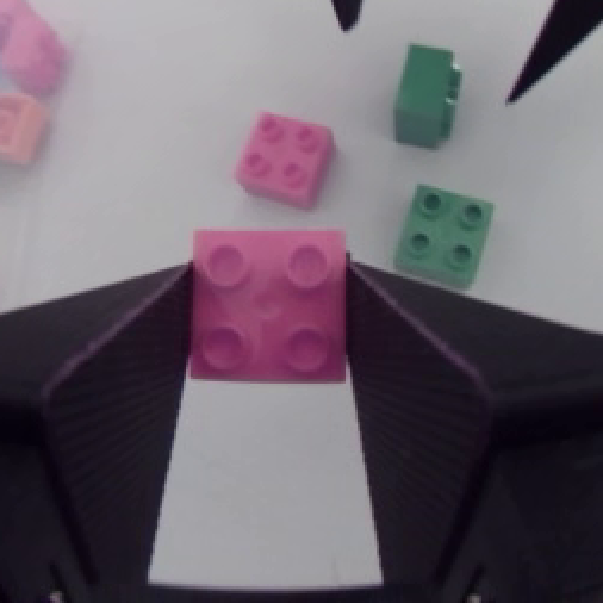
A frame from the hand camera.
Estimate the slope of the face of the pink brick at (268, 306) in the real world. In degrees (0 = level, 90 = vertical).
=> 14°
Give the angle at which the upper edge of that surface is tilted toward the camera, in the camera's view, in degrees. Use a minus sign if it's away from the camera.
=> 1
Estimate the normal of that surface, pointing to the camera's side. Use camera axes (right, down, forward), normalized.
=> (0.02, 0.00, -1.00)
